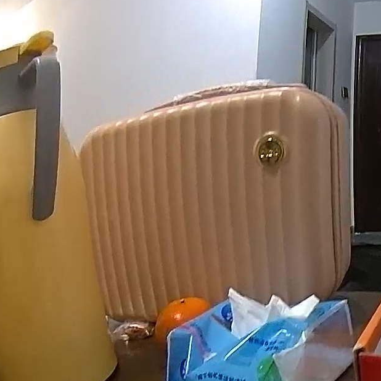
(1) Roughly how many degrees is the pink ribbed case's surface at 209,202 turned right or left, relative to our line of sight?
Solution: 28° left
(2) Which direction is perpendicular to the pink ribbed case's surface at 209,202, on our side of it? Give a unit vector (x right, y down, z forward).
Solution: [-0.51, 0.10, -0.86]
